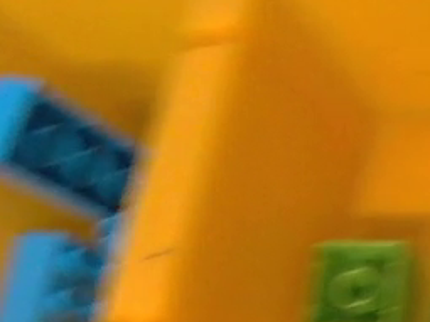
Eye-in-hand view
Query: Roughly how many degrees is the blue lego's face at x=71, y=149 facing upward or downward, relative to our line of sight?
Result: 5 degrees down
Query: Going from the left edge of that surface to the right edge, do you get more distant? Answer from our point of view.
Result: yes
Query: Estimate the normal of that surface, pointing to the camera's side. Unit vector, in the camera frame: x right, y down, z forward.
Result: (0.66, 0.08, -0.75)
